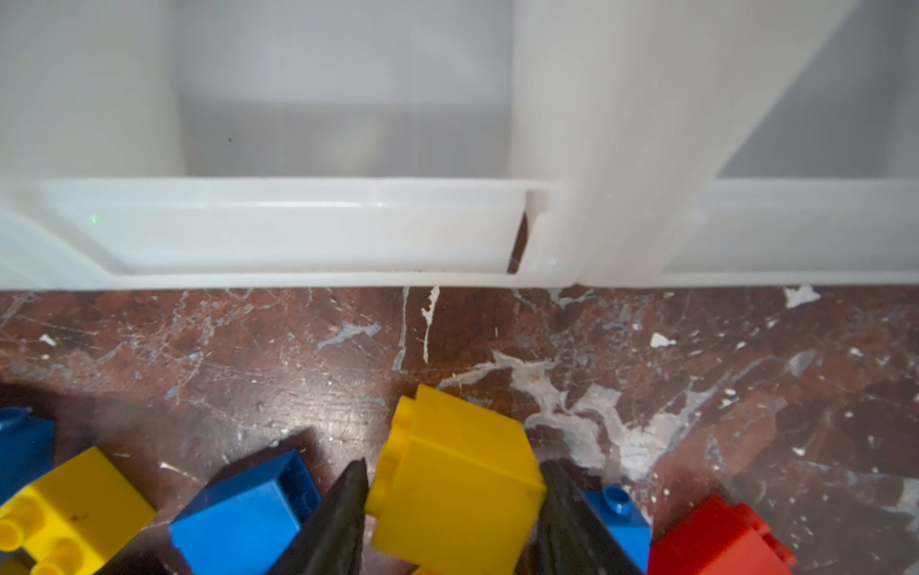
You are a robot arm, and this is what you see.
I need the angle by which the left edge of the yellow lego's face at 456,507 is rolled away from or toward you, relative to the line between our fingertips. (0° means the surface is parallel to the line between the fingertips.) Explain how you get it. Normal (right, down, forward): x=0.05, y=0.04, z=-1.00
Line between the fingertips: x=1.00, y=0.01, z=0.02
Result: Toward by 2°.
